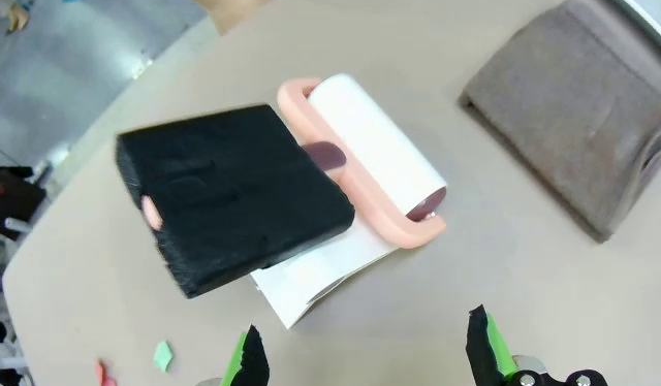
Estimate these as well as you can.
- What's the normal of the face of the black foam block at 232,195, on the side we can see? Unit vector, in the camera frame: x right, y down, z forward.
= x=0.42, y=-0.57, z=-0.71
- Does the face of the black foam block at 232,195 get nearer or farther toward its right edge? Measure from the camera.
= Farther.
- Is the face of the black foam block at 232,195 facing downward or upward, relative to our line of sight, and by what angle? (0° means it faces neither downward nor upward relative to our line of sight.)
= 35° upward.
